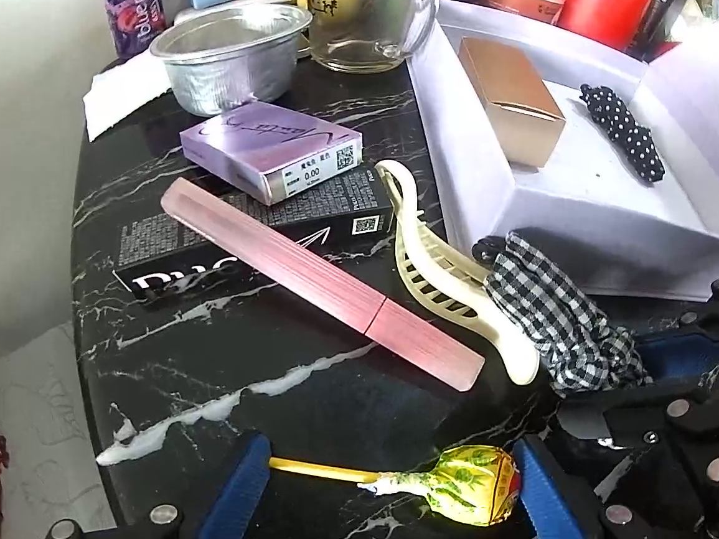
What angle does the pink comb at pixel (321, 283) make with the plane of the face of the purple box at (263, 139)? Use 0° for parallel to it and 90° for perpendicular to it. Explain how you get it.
Ends: right (475, 378); left (167, 189)
Axis, left to right (right, down, forward): [0.85, 0.52, -0.09]
Other normal: [-0.02, -0.72, -0.69]
Result: 19 degrees
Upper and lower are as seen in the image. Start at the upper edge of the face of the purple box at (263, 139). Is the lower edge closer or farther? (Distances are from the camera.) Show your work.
Normal (right, down, forward): [-0.02, -0.72, -0.69]
Result: closer
